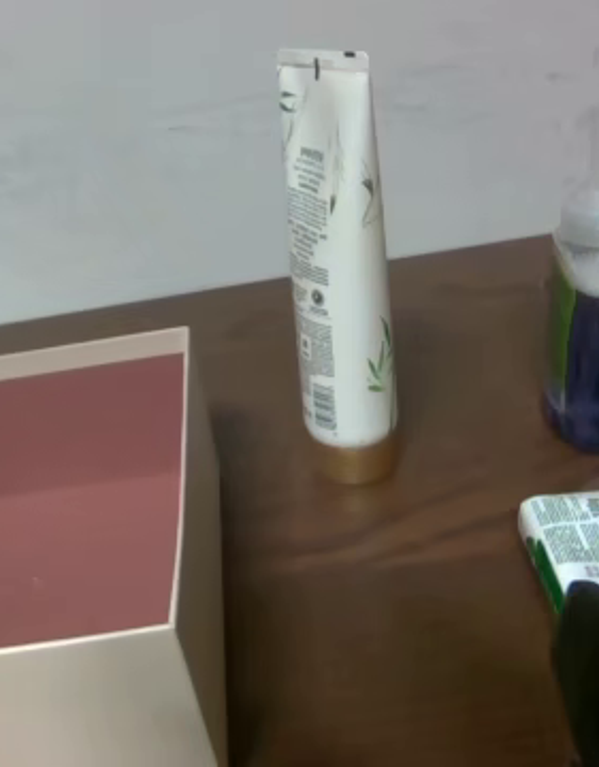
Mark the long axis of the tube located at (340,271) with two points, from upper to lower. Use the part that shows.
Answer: (319,43) and (359,482)
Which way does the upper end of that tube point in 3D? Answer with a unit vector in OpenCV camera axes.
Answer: (-0.11, -0.88, -0.45)
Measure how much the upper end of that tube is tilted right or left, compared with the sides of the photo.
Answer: 5° left.
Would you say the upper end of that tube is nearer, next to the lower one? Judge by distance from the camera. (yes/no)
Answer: Yes.
